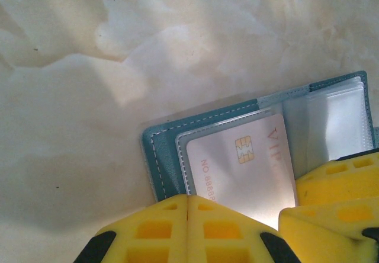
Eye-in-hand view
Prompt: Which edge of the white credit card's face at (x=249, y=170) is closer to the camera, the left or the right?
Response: The left edge

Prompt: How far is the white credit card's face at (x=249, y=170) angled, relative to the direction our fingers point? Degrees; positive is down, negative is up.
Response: -26

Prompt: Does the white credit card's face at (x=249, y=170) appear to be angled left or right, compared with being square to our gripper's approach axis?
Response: Right

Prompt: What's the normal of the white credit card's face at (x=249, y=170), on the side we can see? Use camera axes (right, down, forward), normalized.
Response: x=0.44, y=0.04, z=-0.90

